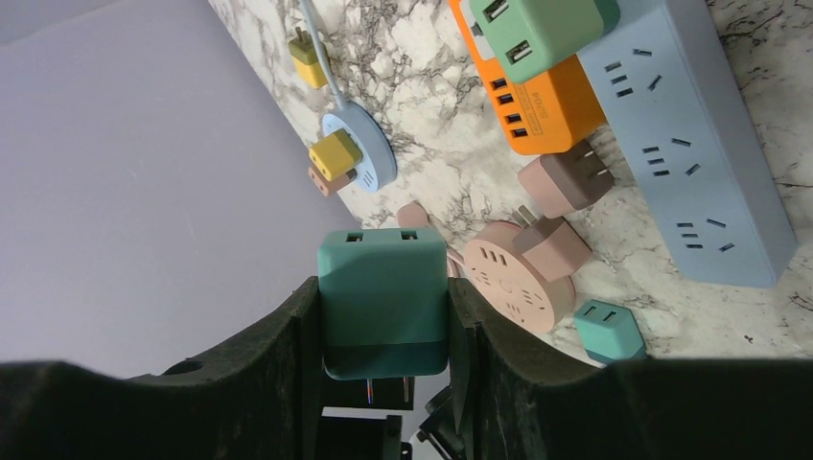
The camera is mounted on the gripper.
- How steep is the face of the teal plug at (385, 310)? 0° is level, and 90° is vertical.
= 68 degrees
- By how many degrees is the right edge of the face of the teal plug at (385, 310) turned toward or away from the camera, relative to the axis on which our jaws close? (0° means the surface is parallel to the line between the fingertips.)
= Away by 2 degrees
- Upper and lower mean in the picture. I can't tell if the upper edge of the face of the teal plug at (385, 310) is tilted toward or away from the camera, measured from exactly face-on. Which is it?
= Toward
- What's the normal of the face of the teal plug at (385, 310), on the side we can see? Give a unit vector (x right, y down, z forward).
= [0.05, 0.12, -0.99]
